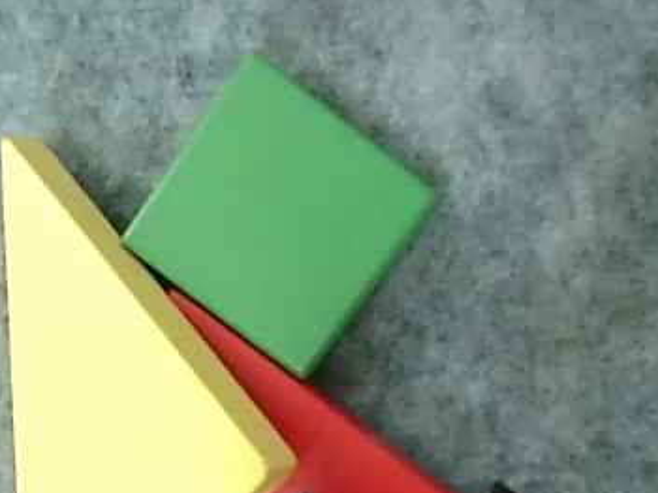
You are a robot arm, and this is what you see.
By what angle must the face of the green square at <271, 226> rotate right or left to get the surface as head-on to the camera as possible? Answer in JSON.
{"turn": "right", "degrees": 12}

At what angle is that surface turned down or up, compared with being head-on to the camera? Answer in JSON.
{"direction": "up", "degrees": 6}

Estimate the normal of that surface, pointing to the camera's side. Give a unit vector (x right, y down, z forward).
[-0.15, -0.09, -0.98]

